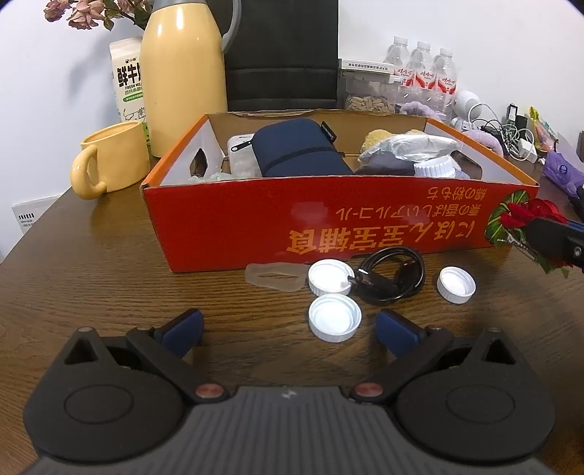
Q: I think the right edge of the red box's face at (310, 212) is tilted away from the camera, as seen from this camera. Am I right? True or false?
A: true
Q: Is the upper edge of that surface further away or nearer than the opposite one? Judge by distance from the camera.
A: nearer
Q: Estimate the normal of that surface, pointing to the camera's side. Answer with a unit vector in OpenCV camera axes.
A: (0.11, 0.64, -0.76)
